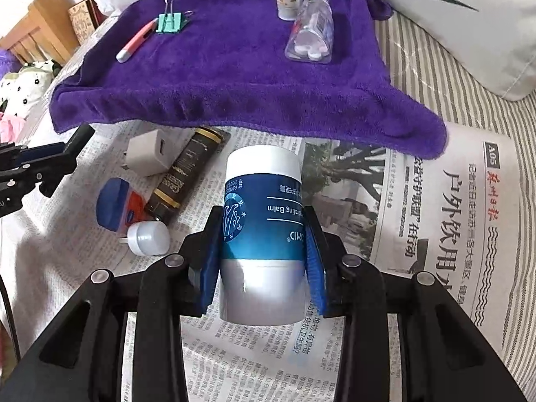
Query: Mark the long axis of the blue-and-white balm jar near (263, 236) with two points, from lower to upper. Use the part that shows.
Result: (265, 325) and (261, 145)
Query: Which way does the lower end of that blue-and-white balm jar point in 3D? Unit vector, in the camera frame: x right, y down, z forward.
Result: [0.03, 0.96, -0.27]
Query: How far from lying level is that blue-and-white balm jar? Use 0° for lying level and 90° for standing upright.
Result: 3 degrees
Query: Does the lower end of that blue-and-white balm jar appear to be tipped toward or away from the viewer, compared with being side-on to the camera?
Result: toward the viewer
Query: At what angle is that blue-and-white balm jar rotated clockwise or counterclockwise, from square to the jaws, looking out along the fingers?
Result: counterclockwise by 2 degrees
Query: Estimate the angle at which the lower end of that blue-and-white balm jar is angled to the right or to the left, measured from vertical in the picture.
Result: to the right by 1 degree
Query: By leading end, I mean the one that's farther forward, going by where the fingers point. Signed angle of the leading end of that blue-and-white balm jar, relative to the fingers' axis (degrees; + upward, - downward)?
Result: 48
